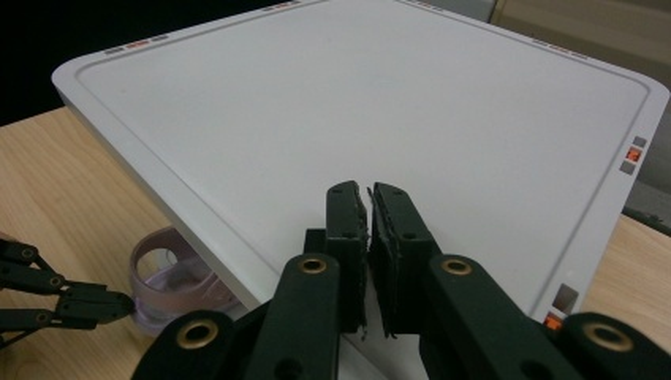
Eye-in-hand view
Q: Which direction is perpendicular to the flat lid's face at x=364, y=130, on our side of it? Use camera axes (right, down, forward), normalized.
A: [0.07, -0.68, -0.73]
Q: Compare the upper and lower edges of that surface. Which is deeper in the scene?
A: the upper edge
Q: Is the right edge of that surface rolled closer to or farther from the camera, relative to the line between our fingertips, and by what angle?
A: farther from the camera by 3 deg
